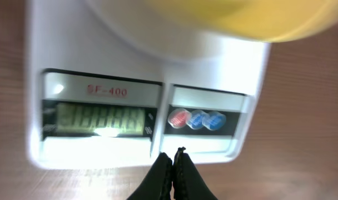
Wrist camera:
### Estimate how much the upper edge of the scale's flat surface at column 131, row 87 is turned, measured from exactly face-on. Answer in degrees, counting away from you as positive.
-13

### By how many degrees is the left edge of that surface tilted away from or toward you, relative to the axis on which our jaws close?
19 degrees toward

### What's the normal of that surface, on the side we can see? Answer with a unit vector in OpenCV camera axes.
[0.30, 0.29, -0.91]

